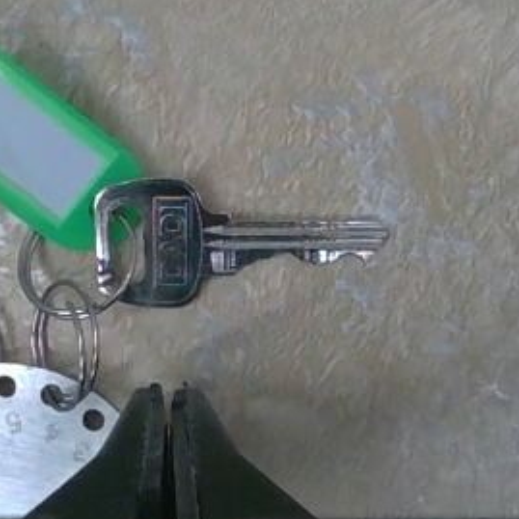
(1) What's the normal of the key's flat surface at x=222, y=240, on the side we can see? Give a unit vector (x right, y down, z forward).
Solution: (0.09, 0.20, -0.98)
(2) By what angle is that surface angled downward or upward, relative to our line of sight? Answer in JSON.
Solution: {"direction": "down", "degrees": 10}
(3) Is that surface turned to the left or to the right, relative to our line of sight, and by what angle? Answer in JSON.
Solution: {"direction": "right", "degrees": 3}
